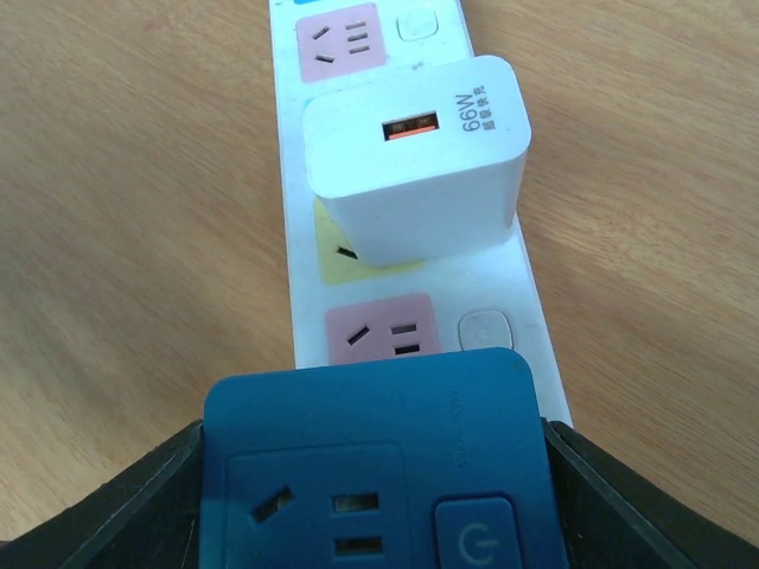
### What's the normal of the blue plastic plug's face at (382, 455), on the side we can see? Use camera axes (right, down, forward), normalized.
x=-0.14, y=-0.27, z=-0.95

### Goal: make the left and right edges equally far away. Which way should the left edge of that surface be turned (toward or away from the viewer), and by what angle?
Turn it 8° toward the viewer

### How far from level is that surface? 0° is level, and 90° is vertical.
2°

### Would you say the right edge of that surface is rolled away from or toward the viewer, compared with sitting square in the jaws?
Toward the viewer

